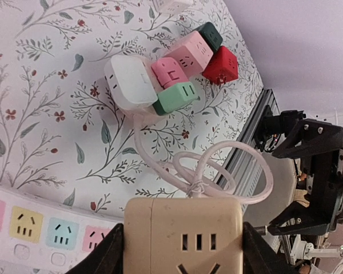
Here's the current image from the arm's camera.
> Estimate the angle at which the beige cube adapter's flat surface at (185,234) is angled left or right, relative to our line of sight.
left by 1°
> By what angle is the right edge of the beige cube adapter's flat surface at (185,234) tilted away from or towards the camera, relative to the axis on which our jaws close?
towards by 2°
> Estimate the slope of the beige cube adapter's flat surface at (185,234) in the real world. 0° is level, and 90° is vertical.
49°
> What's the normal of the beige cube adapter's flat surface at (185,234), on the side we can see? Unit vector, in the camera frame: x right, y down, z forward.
x=-0.08, y=-0.42, z=-0.90
